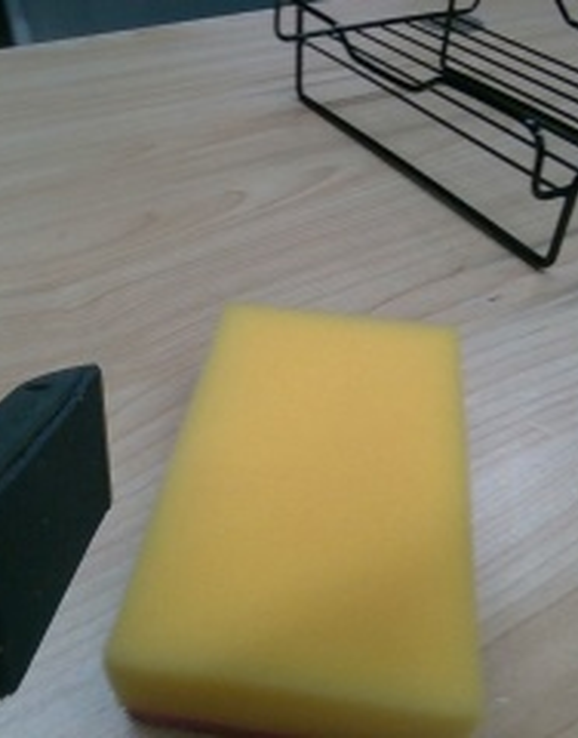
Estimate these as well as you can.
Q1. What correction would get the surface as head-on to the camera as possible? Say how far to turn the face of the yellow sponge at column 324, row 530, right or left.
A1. Turn it 5° left.

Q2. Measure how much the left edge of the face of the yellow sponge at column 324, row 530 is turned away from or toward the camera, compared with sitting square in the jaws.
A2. 2° toward.

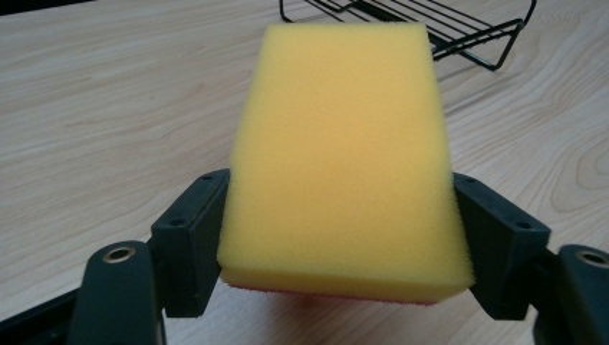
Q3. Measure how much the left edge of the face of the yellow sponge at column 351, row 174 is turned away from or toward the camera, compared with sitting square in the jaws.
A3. 3° away.

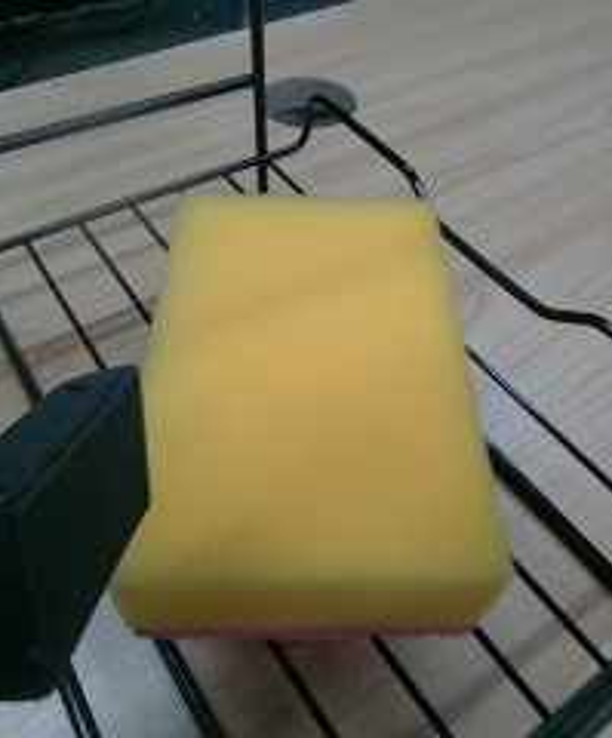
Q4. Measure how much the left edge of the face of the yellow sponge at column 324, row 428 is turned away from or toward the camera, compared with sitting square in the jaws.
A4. 2° toward.

